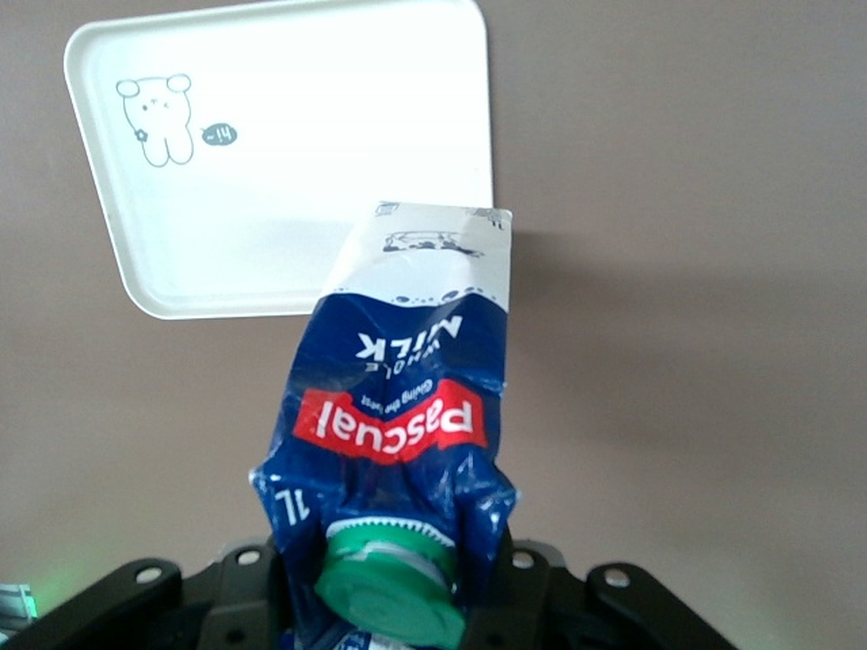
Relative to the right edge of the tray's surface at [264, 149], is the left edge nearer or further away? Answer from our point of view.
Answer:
Further away.
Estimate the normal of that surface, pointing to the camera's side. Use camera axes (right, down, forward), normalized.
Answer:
[-0.12, 0.32, -0.94]
